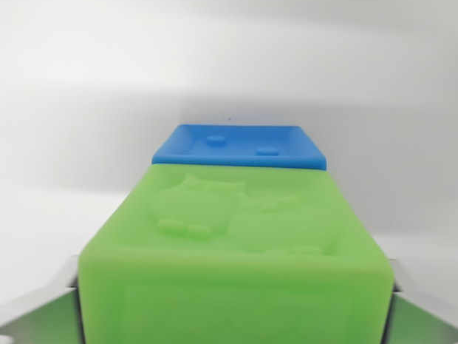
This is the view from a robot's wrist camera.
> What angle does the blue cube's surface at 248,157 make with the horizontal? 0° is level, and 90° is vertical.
89 deg
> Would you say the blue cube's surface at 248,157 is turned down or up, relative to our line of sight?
up
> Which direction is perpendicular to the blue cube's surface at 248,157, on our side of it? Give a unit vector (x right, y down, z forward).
x=0.02, y=-0.95, z=-0.32
